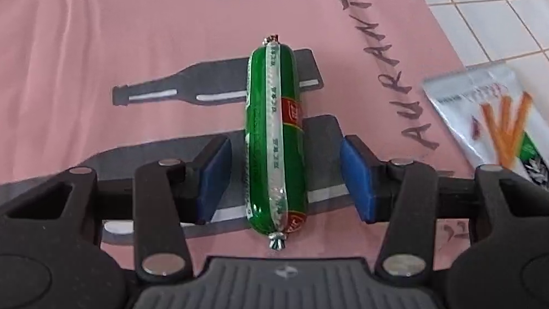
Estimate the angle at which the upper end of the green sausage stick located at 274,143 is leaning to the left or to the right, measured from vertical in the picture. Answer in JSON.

{"direction": "left", "degrees": 2}

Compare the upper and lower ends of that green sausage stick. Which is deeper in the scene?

upper

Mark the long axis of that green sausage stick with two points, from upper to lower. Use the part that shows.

271,35 and 278,249

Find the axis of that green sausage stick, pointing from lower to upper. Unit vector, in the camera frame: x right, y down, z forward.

(-0.03, -0.91, 0.40)

